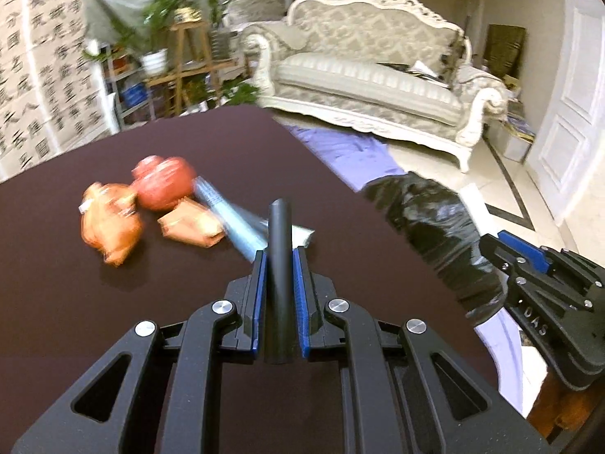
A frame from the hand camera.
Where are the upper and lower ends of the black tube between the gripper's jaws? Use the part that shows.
(x=281, y=199) and (x=278, y=363)
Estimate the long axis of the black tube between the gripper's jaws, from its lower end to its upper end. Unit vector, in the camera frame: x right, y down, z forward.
[-0.04, -0.87, 0.50]
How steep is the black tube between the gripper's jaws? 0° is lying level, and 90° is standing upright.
12°.
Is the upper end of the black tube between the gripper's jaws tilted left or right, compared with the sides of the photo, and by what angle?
Right by 1°.
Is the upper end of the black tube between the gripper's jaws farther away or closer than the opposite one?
Farther away.
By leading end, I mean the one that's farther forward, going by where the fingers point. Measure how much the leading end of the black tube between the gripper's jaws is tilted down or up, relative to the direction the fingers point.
Up by 38°.
